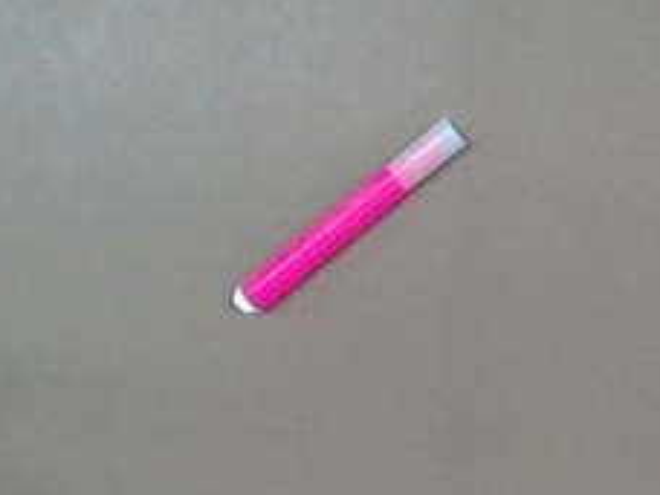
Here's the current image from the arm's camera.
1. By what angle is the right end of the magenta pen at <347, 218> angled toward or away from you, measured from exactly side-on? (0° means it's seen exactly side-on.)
9 degrees toward me.
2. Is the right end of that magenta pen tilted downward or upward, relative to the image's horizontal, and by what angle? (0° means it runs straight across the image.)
40 degrees upward.
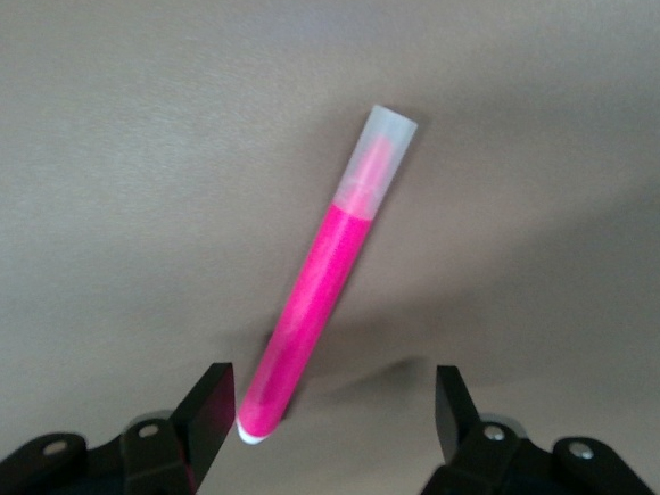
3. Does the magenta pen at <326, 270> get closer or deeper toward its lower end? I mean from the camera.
Deeper.
